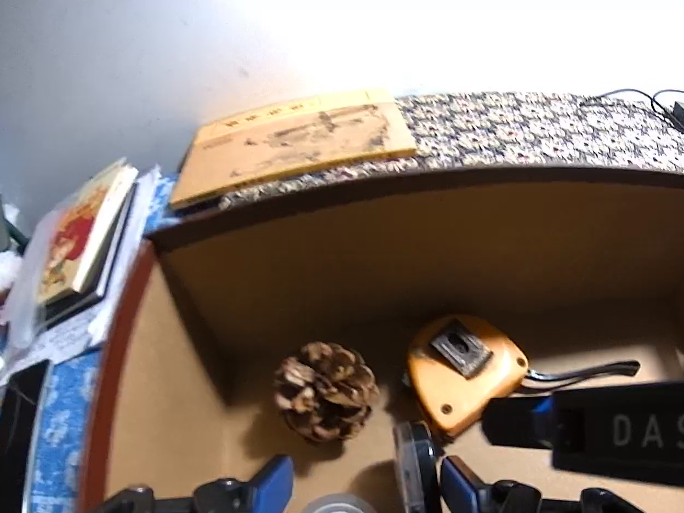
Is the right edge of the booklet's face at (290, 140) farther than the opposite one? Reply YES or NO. NO
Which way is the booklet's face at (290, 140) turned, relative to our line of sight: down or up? up
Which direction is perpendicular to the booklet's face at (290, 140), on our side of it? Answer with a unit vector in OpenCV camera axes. (-0.17, -0.68, -0.71)
